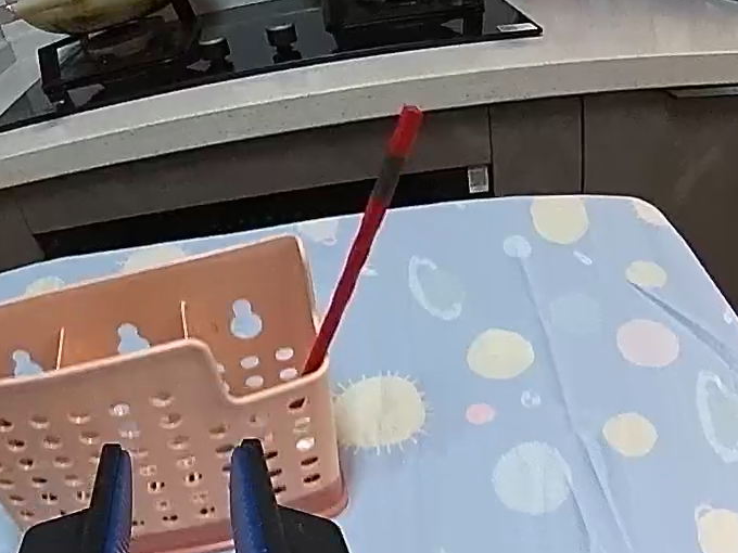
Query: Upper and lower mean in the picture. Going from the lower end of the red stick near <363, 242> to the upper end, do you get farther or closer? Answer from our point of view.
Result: closer
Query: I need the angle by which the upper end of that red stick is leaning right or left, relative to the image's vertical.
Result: right by 22°
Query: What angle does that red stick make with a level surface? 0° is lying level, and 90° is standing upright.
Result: 59°
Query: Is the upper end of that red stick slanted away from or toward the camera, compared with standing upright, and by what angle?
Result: away by 13°
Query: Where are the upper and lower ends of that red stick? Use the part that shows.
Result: <414, 106> and <307, 376>
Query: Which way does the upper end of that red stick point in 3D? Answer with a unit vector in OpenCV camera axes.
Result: (0.37, -0.87, -0.32)
